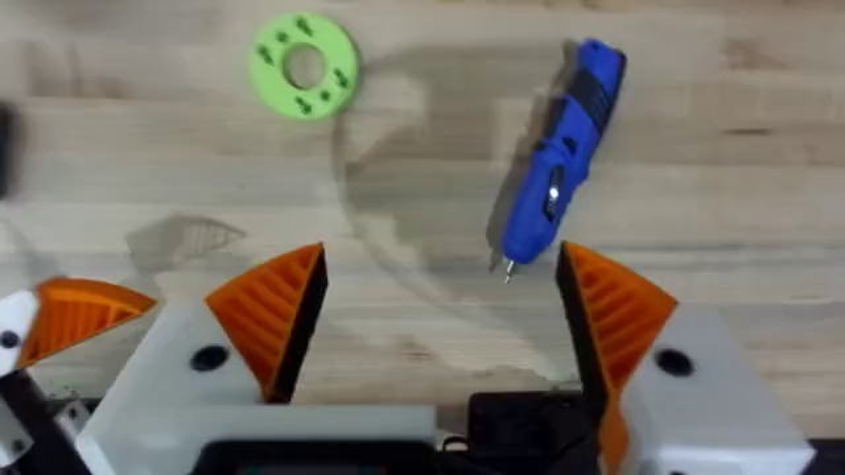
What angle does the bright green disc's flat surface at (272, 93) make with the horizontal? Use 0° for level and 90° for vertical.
0°

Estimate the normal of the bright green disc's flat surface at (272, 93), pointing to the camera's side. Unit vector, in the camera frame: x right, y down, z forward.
x=0.06, y=0.24, z=-0.97

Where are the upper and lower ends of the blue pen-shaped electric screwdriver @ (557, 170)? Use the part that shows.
(613, 45) and (506, 281)

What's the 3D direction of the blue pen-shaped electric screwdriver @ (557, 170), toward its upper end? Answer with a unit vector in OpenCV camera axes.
x=0.38, y=-0.91, z=-0.16

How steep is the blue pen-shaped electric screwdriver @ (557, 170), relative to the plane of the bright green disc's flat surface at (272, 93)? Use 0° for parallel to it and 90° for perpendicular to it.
3°

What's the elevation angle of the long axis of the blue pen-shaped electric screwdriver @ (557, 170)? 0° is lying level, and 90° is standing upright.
3°

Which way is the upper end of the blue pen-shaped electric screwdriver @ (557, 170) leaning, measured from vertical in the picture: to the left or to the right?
Right

